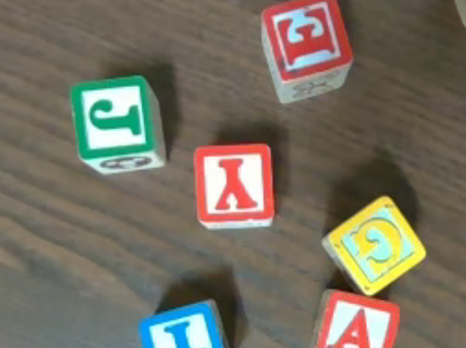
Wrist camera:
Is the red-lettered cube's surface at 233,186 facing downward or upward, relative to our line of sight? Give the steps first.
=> Normal (right, down, forward): x=-0.08, y=-0.17, z=-0.98
Result: Upward.
